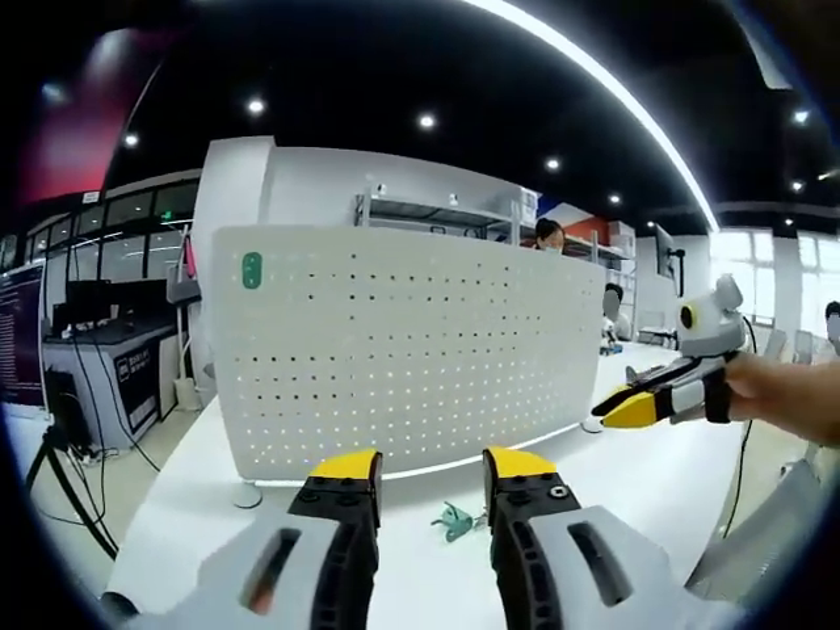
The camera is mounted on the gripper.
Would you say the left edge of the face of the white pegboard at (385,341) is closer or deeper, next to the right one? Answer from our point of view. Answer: closer
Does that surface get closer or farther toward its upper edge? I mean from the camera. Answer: closer
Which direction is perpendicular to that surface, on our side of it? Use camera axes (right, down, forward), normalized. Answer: [0.34, 0.10, -0.94]
